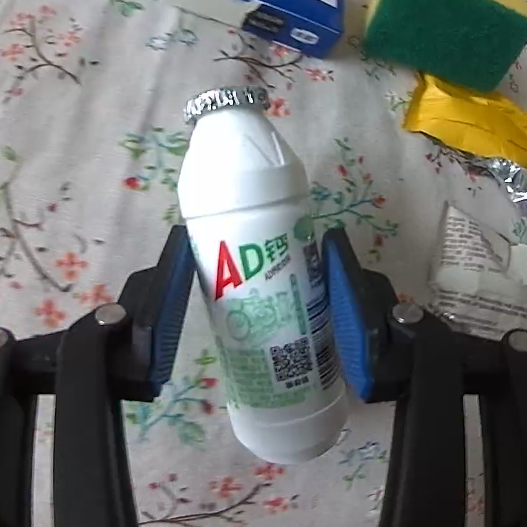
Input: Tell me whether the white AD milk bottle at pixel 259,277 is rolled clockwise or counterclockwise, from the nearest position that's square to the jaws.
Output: Counterclockwise
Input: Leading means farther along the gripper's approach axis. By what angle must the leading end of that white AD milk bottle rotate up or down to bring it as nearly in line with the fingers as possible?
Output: Turn it down by 67°
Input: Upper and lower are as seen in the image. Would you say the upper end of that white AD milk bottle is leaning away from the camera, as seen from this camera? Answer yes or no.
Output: No
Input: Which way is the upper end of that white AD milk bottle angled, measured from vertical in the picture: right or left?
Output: Left
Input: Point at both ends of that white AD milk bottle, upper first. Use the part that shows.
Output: 223,87 and 298,462
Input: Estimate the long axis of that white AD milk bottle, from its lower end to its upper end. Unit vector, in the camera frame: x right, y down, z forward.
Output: x=-0.19, y=-0.97, z=-0.18
